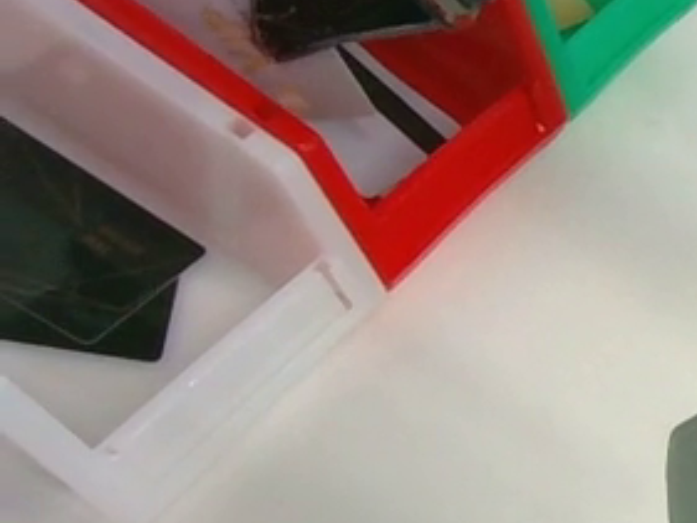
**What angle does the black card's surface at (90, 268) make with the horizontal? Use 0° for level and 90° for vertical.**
0 degrees

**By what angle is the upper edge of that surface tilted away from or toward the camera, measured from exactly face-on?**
27 degrees away from the camera

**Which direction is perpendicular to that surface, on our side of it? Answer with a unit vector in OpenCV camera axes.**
x=0.12, y=-0.46, z=-0.88

